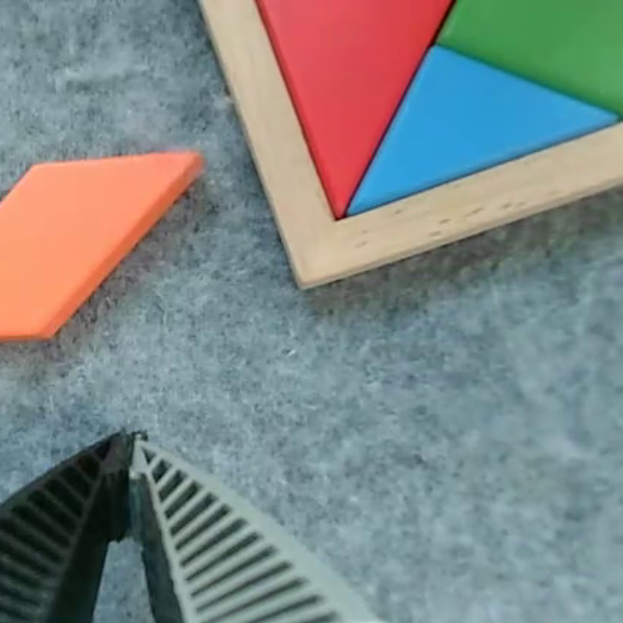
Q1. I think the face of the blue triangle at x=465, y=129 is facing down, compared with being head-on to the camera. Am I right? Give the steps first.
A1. Normal (right, down, forward): (0.05, -0.11, -0.99)
Result: No.

